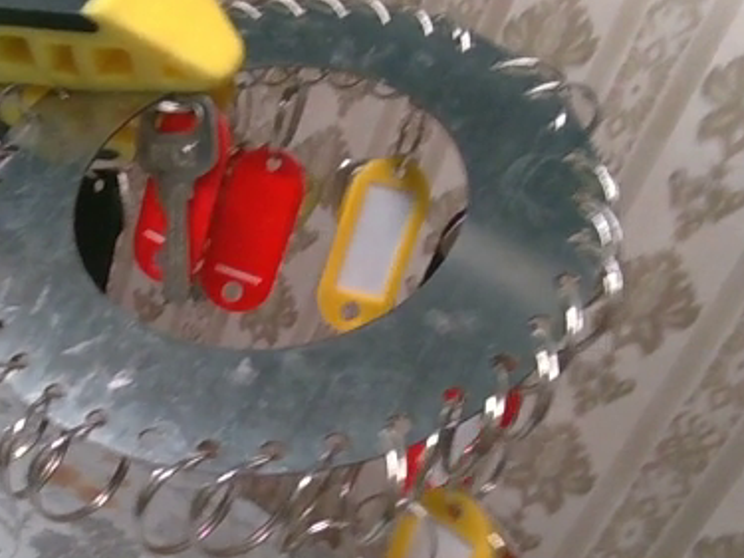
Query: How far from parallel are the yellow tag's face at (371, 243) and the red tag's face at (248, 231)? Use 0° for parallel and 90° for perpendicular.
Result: 28°
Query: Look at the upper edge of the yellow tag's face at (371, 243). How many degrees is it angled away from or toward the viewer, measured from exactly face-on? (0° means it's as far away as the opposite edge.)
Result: toward the viewer by 1°
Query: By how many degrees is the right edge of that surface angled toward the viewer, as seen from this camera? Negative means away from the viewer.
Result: 15
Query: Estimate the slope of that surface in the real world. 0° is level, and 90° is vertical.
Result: 90°
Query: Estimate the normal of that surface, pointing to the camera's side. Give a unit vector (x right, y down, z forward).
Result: [-0.25, 0.06, -0.97]
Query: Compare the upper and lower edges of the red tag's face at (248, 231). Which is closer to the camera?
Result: the upper edge
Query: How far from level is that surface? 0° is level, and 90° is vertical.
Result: 86°
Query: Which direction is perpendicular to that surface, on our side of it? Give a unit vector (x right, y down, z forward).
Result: [0.16, 0.30, -0.94]
